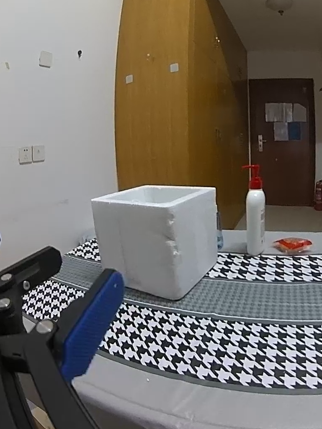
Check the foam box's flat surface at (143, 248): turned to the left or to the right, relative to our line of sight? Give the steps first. Normal (right, down, forward): (-0.55, 0.25, -0.79)
Result: Left.
